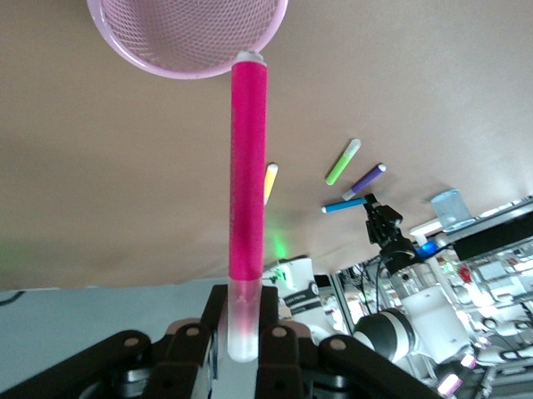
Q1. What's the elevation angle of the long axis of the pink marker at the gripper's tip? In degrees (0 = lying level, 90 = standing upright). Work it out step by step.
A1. Ends: upper x=251, y=52; lower x=242, y=361
Axis, lower to upper (right, down, forward): (0.04, -0.98, -0.22)
Up: (0.28, 0.89, -0.37)
Result: 51°

